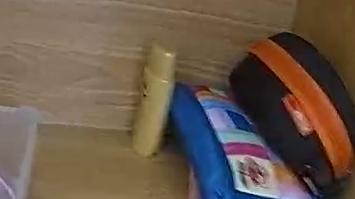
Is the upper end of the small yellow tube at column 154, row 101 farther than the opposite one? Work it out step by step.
Ends: upper column 163, row 45; lower column 143, row 158
Axis, lower to upper (right, down, forward): (0.19, -0.91, -0.36)
Result: no
